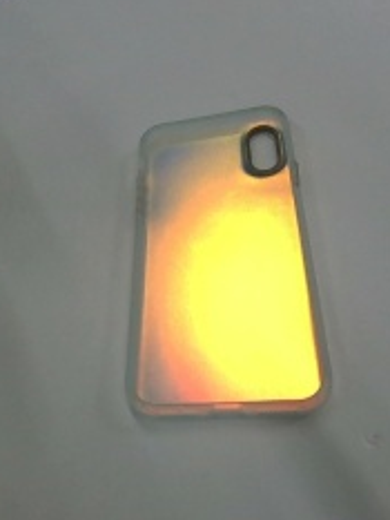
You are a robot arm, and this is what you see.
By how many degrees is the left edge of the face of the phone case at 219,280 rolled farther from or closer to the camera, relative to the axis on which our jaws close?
farther by 13 degrees
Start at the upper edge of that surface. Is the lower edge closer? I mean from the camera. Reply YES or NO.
YES
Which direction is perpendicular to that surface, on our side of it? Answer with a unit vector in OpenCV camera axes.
x=-0.16, y=-0.52, z=-0.84
